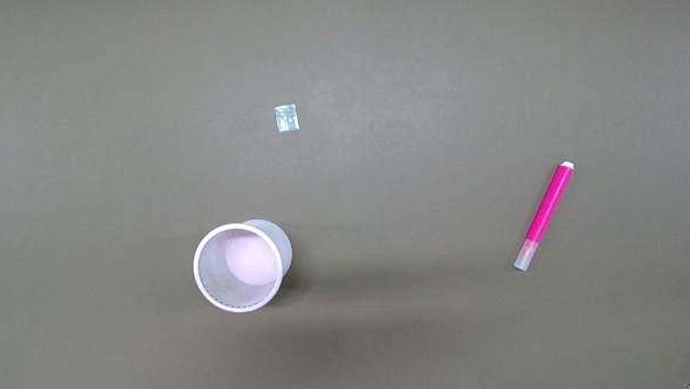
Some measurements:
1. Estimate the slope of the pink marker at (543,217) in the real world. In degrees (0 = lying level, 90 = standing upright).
2 degrees.
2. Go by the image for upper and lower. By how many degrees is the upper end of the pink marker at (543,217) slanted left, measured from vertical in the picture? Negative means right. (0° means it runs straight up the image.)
-25
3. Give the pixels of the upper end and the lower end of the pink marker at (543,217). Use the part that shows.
(569,162) and (519,269)
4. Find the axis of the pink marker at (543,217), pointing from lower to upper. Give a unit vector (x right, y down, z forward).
(0.35, -0.93, -0.10)
